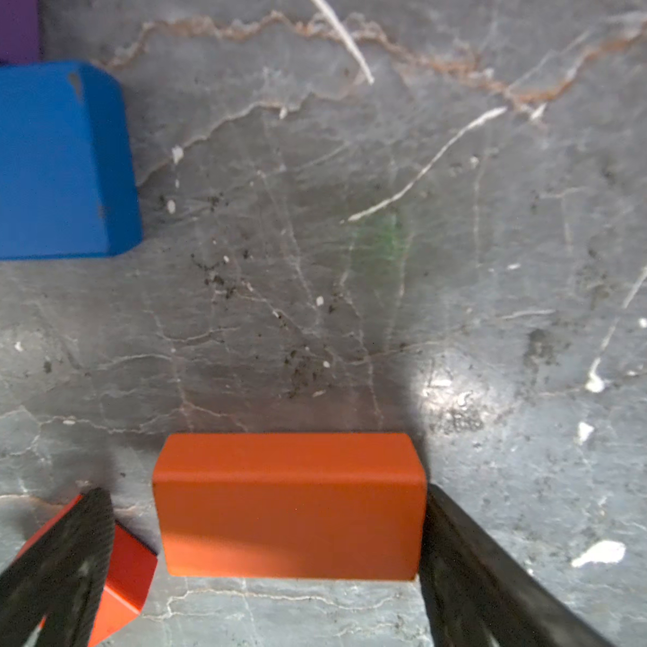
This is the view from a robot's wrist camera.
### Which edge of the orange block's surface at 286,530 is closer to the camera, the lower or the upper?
Upper

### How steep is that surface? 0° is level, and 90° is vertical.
2 degrees

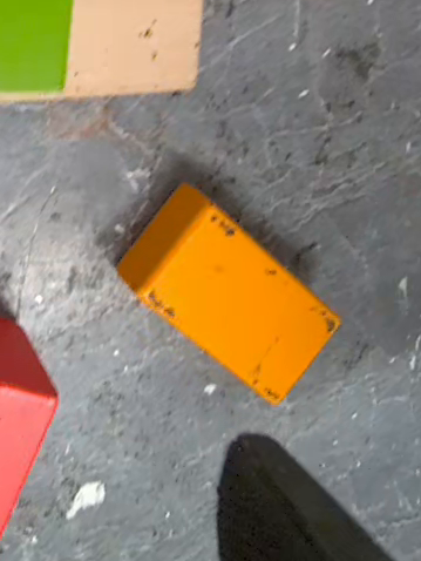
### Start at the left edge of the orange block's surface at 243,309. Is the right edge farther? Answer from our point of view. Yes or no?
Yes

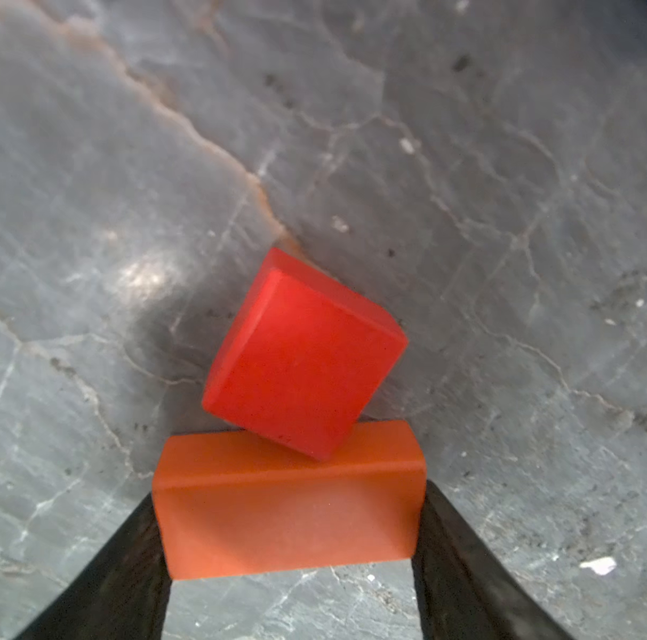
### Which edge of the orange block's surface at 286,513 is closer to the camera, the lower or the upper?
Upper

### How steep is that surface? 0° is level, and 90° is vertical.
3 degrees

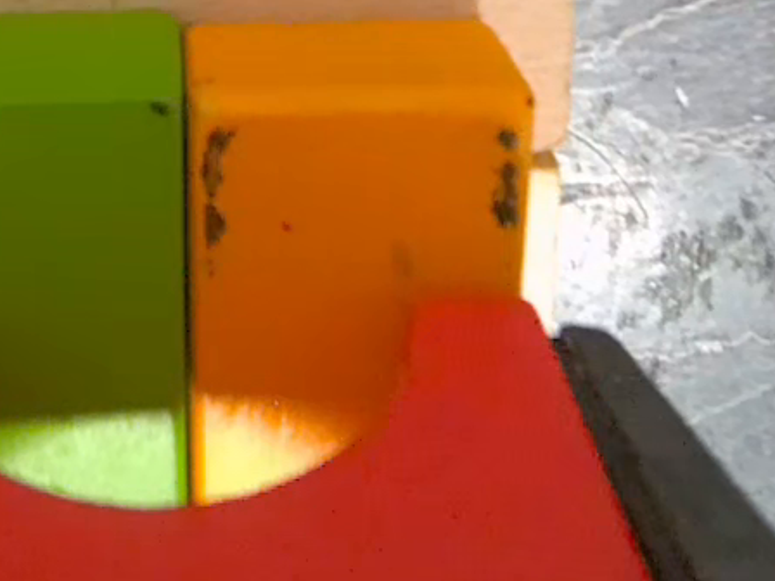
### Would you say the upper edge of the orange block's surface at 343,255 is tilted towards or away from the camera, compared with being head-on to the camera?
Towards

